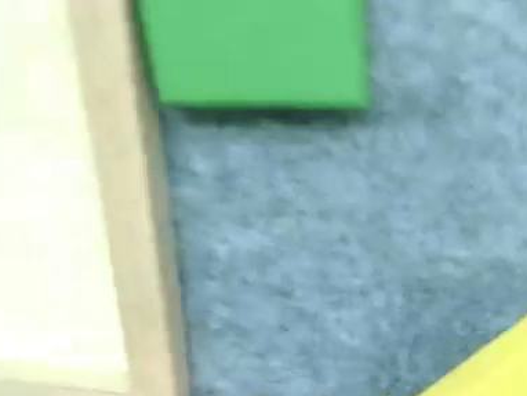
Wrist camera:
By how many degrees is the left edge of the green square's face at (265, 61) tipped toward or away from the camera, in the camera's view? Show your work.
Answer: Normal (right, down, forward): [-0.25, 0.31, -0.91]
Result: 15° away
